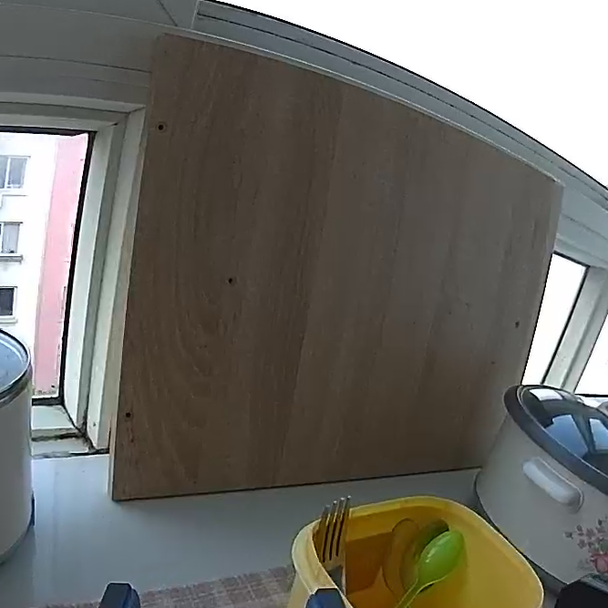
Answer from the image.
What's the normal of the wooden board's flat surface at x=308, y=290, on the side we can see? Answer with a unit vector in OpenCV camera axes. [0.53, 0.20, -0.82]
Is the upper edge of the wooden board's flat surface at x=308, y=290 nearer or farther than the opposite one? Nearer
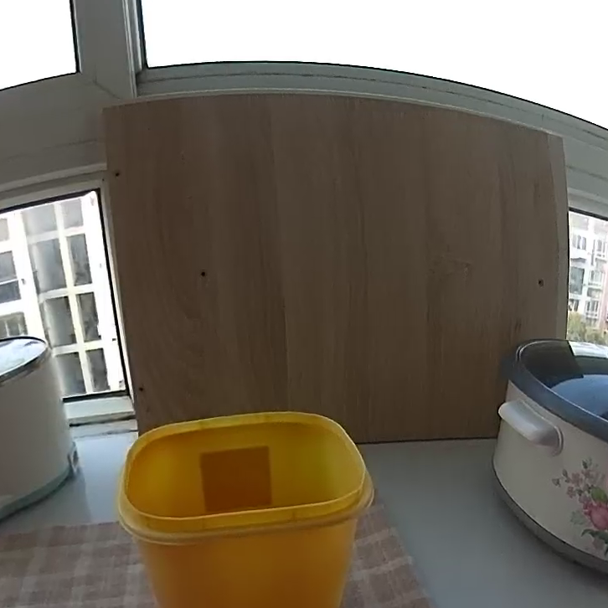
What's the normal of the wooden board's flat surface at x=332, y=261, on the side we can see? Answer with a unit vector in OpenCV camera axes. [0.19, 0.08, -0.98]
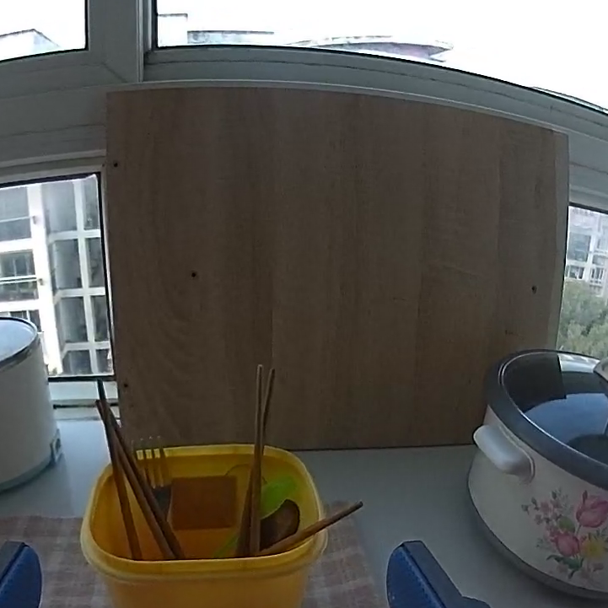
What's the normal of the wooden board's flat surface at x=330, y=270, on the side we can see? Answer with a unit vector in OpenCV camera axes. [0.17, 0.17, -0.97]
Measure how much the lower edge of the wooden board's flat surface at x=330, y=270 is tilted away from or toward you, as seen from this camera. 6 degrees away from me
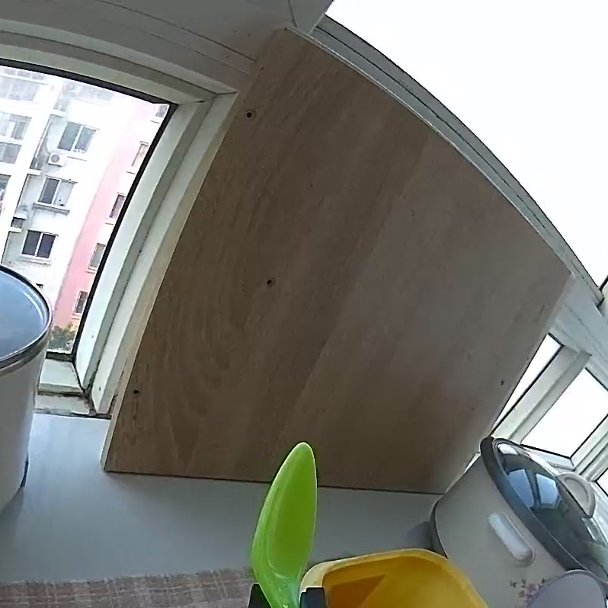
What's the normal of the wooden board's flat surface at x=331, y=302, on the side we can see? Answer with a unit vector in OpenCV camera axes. [0.49, 0.33, -0.81]
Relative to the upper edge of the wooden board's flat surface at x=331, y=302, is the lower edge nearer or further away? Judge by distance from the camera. Further away
